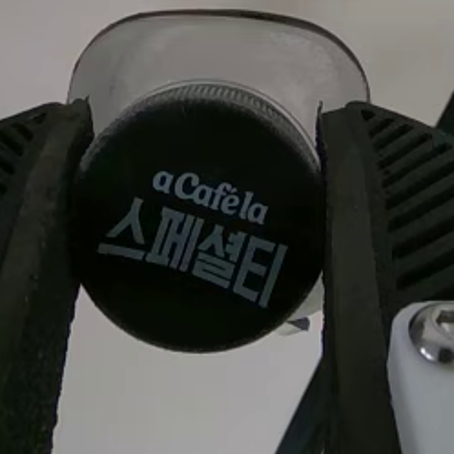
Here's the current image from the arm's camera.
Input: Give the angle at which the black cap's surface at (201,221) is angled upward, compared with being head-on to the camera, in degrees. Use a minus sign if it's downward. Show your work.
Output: Normal (right, down, forward): (-0.09, 0.26, -0.96)
Result: -15
